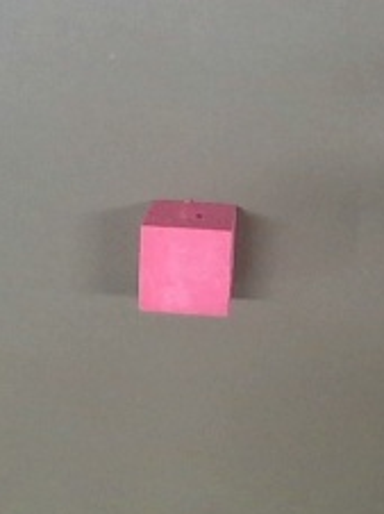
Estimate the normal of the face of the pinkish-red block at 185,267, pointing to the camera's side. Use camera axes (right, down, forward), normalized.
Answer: [-0.09, 0.31, -0.95]
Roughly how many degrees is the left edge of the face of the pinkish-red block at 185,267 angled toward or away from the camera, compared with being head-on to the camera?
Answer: 6° away
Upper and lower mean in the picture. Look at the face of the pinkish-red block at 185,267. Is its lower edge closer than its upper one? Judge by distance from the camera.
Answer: no
